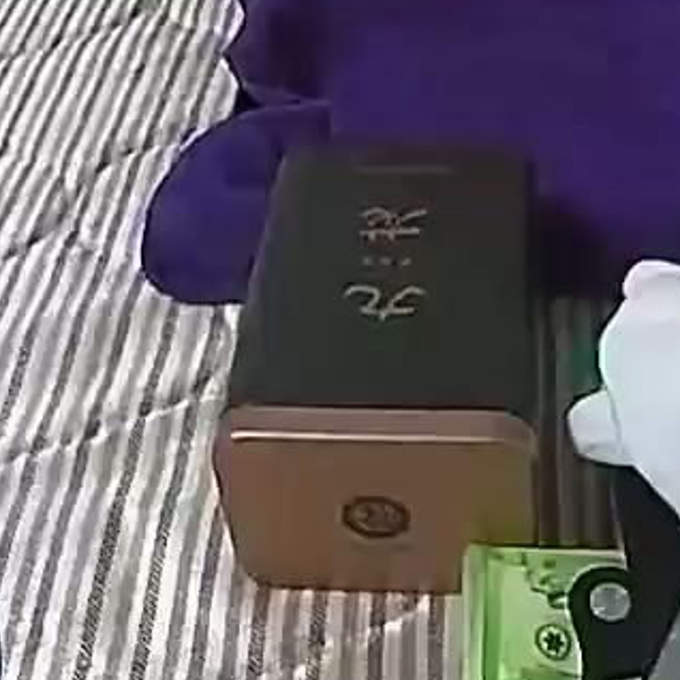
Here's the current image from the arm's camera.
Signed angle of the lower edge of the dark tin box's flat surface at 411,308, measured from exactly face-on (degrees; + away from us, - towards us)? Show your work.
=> Normal (right, down, forward): (-0.09, -0.71, -0.70)
Result: -46
